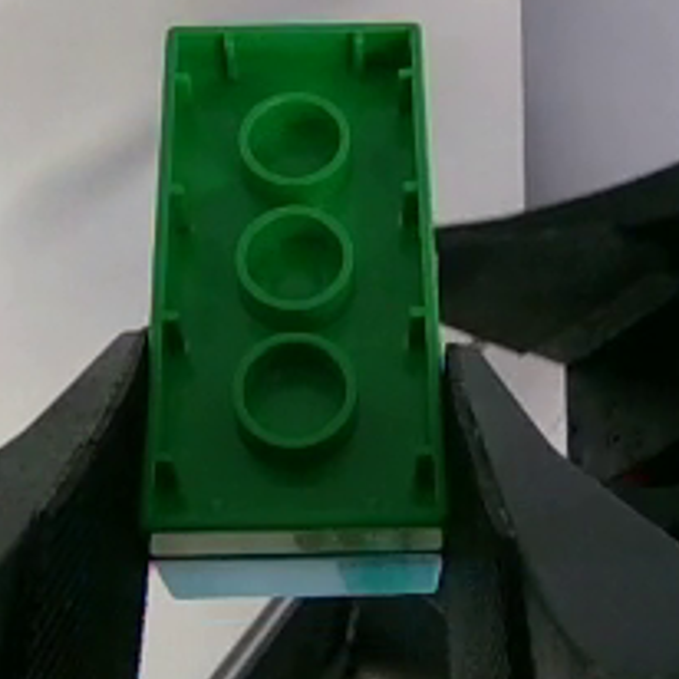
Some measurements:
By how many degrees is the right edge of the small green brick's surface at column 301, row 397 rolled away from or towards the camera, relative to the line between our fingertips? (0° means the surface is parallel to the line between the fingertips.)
away by 1°
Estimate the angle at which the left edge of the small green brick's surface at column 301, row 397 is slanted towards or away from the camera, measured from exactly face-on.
away by 1°
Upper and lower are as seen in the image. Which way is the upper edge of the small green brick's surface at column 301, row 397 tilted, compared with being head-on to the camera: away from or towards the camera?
away
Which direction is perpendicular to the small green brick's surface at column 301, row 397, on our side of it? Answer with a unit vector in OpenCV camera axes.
x=0.01, y=-0.53, z=-0.85
